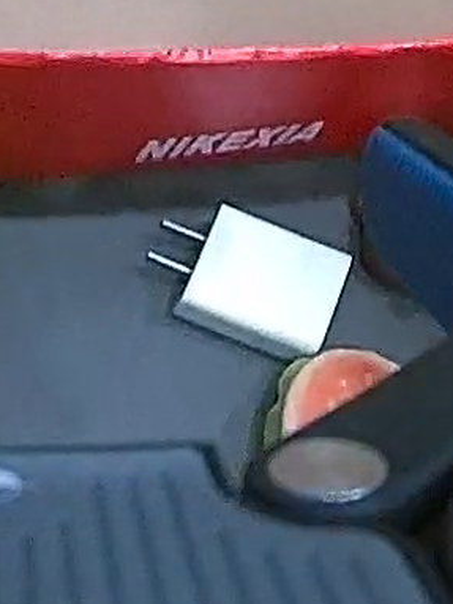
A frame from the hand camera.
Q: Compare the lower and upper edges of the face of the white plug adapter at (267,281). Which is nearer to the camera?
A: Lower.
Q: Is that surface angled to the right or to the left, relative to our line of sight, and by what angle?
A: Right by 15 deg.
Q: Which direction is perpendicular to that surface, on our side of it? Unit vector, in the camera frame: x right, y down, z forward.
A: (0.23, -0.25, -0.94)
